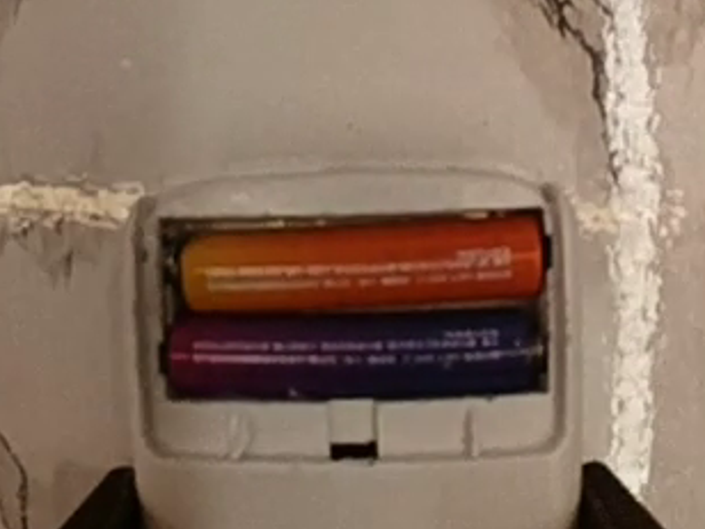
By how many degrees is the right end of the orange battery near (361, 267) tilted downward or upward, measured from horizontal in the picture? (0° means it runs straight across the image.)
3 deg up

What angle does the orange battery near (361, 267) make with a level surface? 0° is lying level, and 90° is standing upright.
1 deg

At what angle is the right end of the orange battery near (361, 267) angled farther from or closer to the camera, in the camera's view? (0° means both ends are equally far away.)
0 deg

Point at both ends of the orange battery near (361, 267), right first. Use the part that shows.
(543, 256) and (179, 273)

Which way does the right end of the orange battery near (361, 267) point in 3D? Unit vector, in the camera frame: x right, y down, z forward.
[1.00, -0.04, -0.02]

